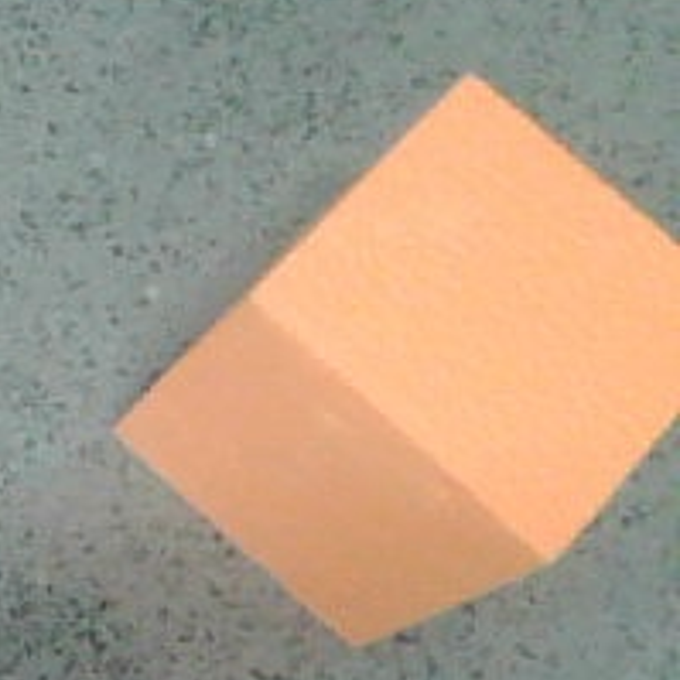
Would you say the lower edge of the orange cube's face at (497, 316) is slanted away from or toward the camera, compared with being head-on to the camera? toward
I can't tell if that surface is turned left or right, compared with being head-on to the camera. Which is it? right
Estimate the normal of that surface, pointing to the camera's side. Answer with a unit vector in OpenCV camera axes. [0.44, -0.37, -0.82]
